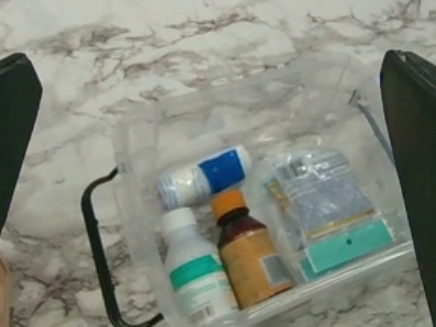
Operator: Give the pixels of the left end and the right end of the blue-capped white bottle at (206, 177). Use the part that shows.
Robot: (160, 197) and (250, 157)
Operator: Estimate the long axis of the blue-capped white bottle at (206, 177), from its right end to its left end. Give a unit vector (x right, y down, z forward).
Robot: [-0.90, 0.38, -0.22]
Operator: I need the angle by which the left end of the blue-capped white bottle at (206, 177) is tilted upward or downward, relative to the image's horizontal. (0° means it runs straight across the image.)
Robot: 24 degrees downward
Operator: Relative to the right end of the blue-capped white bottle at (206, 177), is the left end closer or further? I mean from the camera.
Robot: closer
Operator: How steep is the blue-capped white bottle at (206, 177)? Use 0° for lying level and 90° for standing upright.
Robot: 3 degrees
